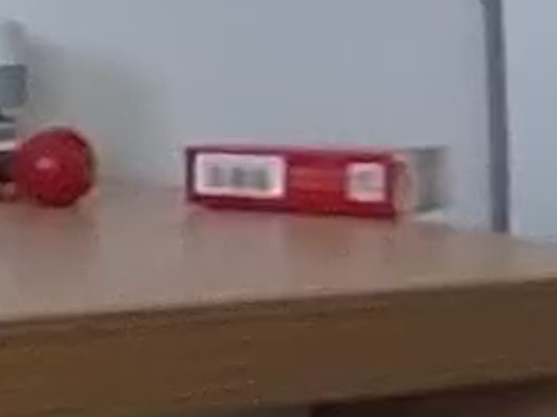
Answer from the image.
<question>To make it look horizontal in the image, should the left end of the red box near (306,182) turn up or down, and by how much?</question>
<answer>Turn it down by 2 degrees</answer>
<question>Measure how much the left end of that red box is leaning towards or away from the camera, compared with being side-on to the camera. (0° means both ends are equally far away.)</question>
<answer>Away from the camera by 26 degrees</answer>
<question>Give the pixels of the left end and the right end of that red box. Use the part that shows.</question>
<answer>(183,179) and (428,186)</answer>
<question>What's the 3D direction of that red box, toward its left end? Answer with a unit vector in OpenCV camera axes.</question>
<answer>x=-0.90, y=-0.02, z=0.45</answer>
